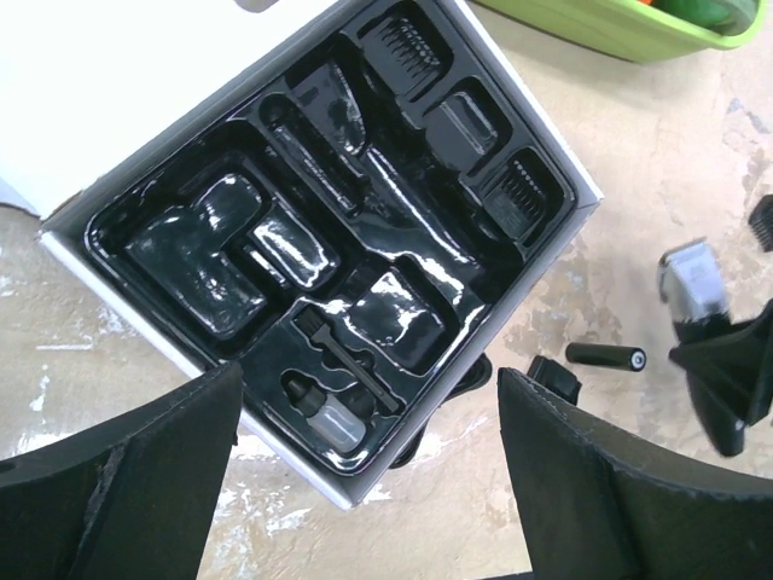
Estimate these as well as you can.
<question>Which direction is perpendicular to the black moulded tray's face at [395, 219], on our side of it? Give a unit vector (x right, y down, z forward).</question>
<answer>(0.39, -0.07, -0.92)</answer>
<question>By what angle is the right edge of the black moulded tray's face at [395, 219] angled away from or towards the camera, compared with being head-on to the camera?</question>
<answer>Away by 24°</answer>
